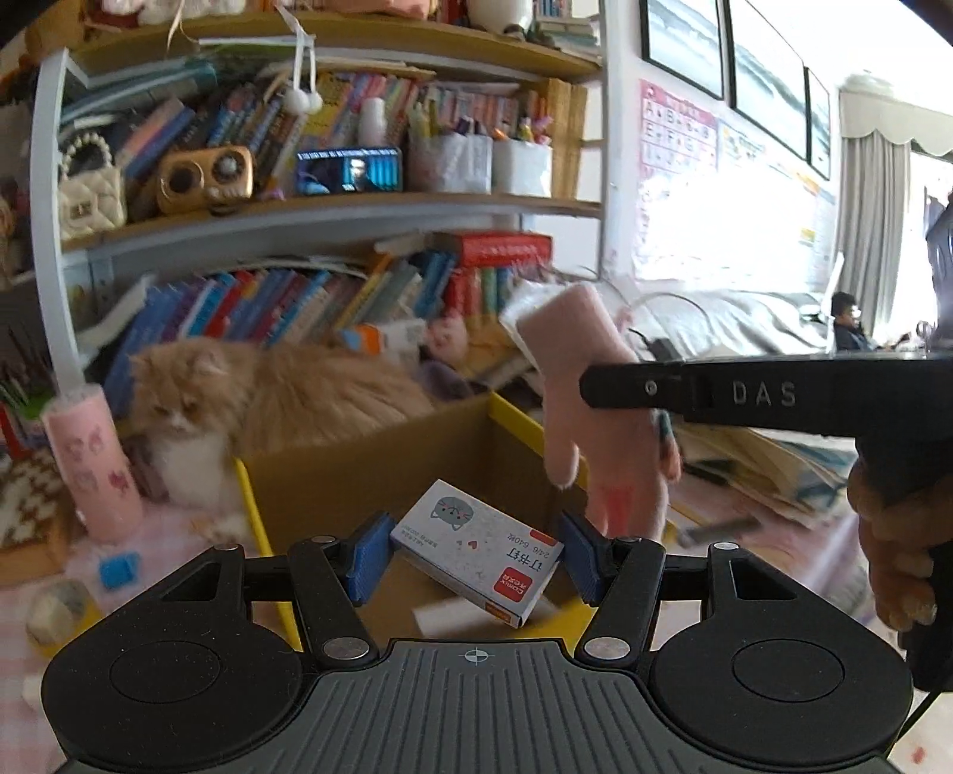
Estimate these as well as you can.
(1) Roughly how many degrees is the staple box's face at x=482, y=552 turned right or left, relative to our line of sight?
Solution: left by 2 degrees
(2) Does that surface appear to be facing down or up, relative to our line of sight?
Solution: up
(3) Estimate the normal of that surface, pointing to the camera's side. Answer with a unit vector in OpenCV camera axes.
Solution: [-0.04, -0.75, -0.66]
